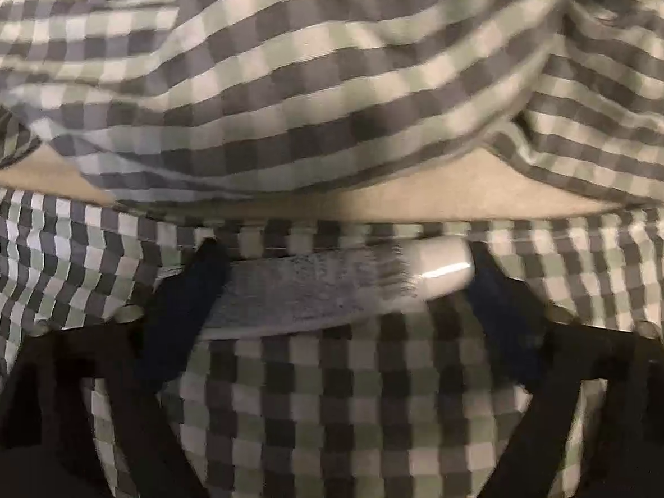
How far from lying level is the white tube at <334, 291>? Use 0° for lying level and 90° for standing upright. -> 7 degrees
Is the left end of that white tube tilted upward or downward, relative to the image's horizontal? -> Downward
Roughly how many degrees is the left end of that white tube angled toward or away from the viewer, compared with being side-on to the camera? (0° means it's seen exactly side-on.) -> 7 degrees away from the viewer
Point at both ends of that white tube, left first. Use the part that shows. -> <194, 308> and <471, 258>
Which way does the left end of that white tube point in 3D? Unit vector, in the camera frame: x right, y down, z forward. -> (-0.98, 0.19, 0.09)
